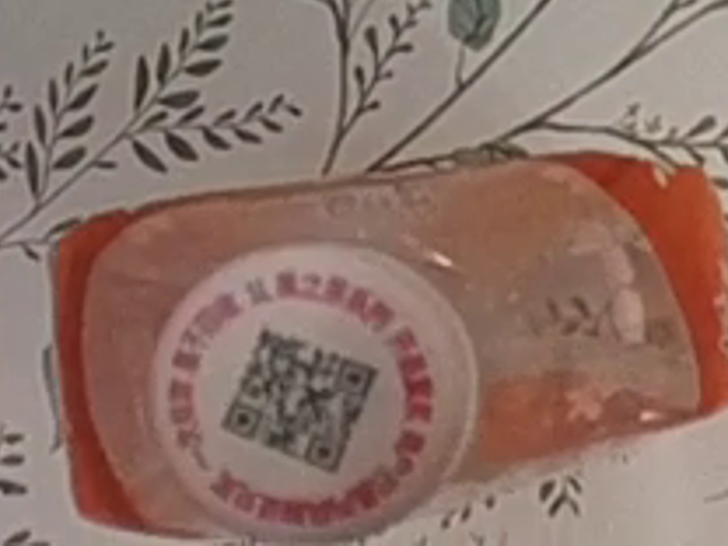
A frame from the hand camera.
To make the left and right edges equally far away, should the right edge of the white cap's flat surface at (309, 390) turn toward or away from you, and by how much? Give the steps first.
Normal (right, down, forward): [-0.10, -0.05, -0.99]
Result: Turn it away from me by 8 degrees
